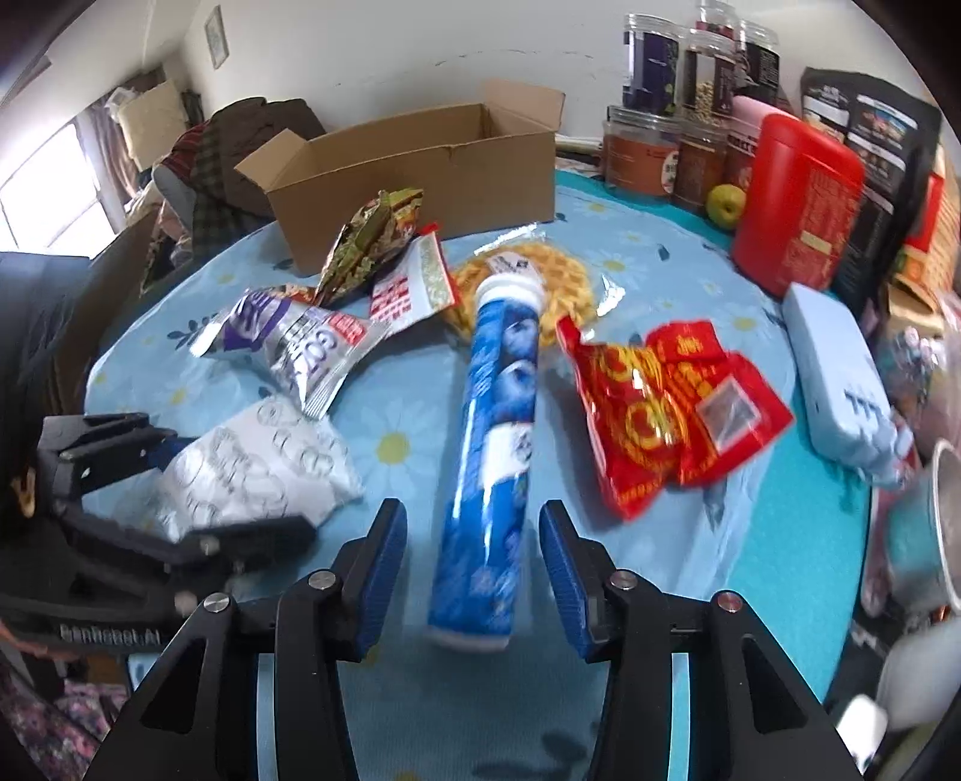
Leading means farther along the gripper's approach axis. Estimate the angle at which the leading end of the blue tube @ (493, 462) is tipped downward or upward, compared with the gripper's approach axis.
48° up.
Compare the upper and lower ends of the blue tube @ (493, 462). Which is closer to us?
Lower.
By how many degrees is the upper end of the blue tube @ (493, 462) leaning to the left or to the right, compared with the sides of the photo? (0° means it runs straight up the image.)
7° right.
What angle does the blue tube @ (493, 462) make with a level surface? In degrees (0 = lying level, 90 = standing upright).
10°.
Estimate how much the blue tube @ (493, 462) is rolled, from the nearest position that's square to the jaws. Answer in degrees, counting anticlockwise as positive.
-11
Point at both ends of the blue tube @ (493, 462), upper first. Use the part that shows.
(515, 273) and (466, 649)
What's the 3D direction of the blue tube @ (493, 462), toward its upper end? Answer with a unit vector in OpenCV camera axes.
[0.13, -0.86, 0.50]
